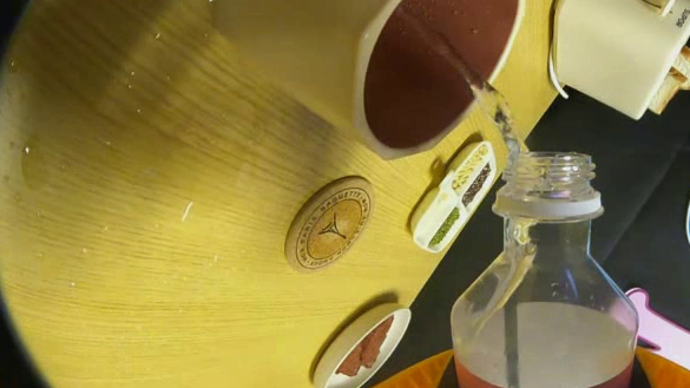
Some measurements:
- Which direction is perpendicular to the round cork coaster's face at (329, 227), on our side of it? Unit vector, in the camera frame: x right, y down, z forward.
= (0.70, 0.42, -0.58)
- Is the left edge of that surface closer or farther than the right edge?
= Closer
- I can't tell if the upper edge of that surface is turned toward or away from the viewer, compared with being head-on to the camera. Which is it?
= Toward the viewer
